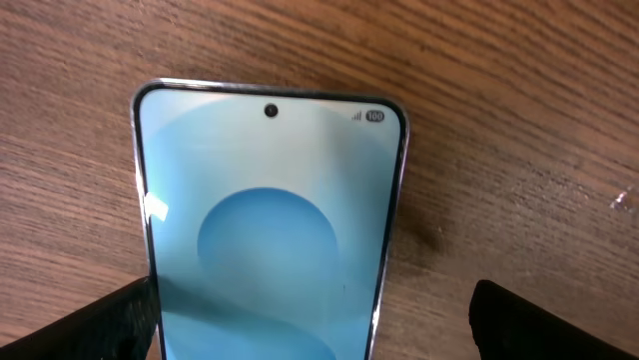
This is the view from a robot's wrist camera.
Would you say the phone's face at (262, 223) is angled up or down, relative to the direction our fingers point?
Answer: Up.
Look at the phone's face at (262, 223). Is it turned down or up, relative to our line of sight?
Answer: Down.
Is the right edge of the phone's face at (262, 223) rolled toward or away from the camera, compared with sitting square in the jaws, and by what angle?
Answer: Away from the camera by 4 degrees.
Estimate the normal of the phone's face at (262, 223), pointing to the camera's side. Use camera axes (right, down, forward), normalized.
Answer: x=0.07, y=0.28, z=-0.96
